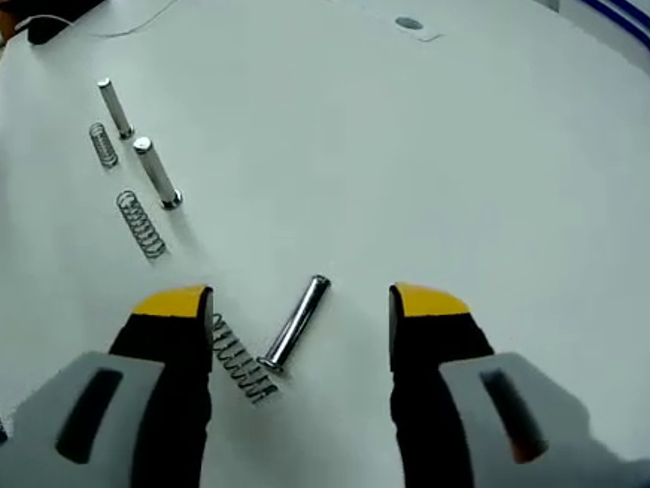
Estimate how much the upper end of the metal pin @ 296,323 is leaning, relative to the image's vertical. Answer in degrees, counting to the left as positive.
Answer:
-30
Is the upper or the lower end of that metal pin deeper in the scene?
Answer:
the upper end
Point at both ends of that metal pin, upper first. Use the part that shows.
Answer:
323,276 and 268,369
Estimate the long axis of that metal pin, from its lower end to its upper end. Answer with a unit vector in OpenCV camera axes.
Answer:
(0.42, -0.79, 0.45)
